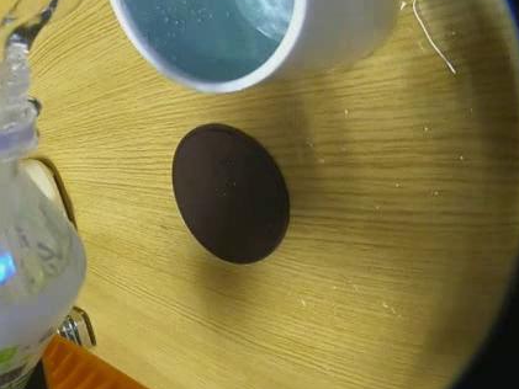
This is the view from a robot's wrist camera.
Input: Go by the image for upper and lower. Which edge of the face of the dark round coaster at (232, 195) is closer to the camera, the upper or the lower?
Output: upper
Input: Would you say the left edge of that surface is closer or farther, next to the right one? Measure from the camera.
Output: farther
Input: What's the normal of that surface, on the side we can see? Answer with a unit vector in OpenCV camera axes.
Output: (-0.52, 0.28, -0.81)
